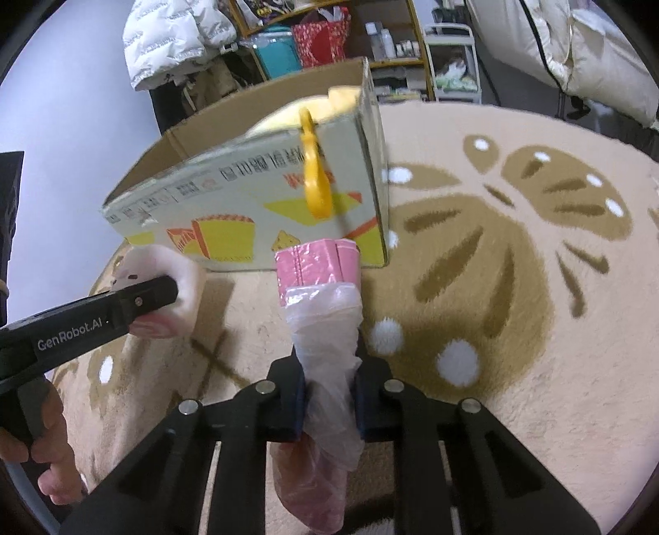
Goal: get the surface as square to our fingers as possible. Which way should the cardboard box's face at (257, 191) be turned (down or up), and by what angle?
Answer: Turn it up by 45 degrees
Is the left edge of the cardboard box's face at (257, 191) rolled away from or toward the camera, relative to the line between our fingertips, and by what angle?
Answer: Away from the camera by 7 degrees
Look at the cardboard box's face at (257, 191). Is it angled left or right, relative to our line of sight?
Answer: Left
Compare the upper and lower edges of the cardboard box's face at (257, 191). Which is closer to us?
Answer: The upper edge
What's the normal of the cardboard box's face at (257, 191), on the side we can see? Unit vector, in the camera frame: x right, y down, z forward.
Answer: (-0.12, 0.85, -0.52)
